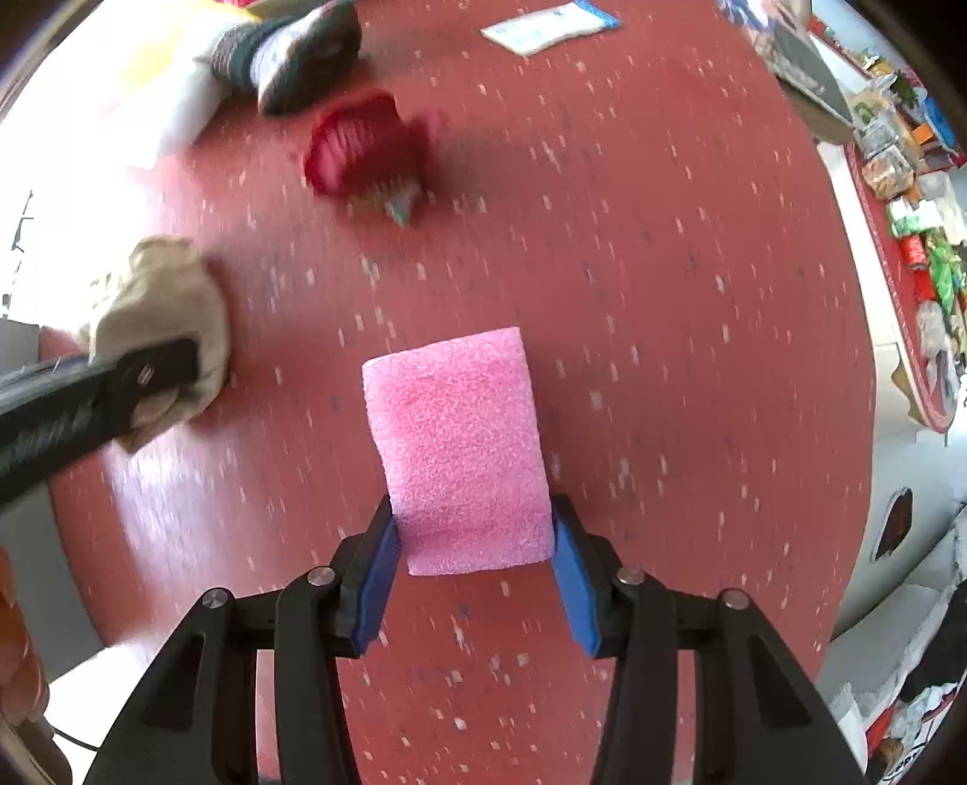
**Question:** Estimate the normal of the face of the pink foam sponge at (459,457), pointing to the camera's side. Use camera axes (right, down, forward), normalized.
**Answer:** (-0.01, 0.03, -1.00)

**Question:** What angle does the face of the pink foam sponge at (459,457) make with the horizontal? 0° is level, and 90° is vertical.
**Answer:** 5°

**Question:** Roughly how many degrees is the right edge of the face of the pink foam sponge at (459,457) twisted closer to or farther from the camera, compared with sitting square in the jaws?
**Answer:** Closer by 2°

